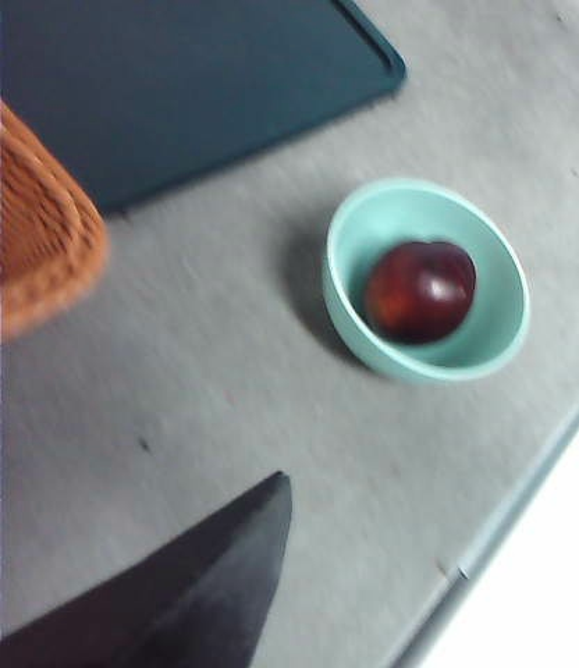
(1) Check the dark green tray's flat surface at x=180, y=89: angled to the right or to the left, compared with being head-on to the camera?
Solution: to the right
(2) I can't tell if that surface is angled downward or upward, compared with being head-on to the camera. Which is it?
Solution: upward
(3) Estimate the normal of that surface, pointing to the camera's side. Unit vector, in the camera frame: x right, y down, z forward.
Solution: [0.27, -0.41, -0.87]
